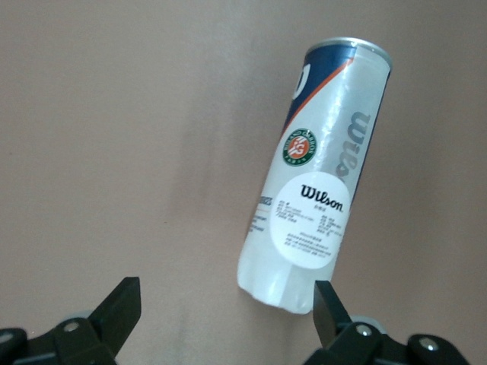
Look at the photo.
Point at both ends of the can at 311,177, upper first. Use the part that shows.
352,37 and 273,306
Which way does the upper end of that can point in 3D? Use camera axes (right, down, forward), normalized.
[0.30, -0.95, 0.08]
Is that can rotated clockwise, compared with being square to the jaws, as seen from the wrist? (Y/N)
Y
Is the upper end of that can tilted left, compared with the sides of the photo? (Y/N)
N
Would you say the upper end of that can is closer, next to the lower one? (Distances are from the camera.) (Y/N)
N
